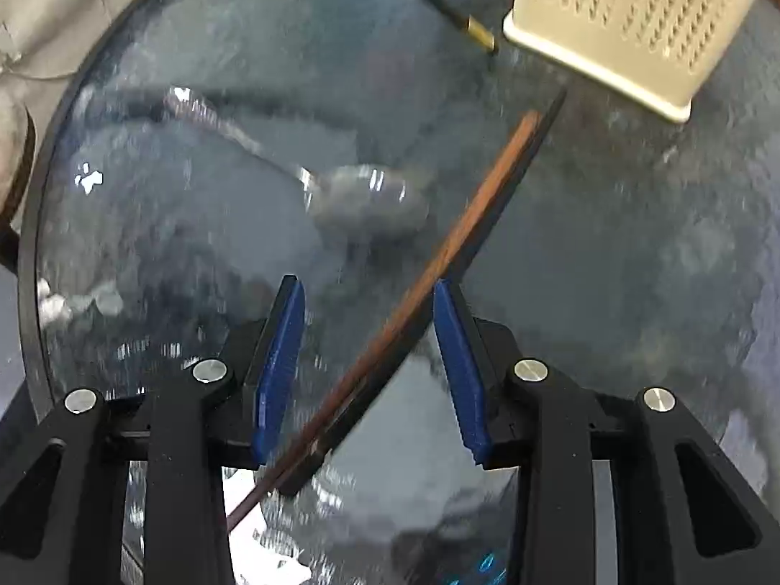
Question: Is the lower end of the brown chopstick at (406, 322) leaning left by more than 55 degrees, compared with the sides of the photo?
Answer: no

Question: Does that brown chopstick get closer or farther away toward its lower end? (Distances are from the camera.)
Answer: closer

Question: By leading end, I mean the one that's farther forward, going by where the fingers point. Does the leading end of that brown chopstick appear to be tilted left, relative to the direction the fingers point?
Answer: no

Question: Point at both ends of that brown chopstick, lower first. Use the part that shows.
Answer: (231, 532) and (557, 88)

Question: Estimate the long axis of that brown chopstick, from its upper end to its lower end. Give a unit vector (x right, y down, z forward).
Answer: [-0.57, 0.77, -0.29]

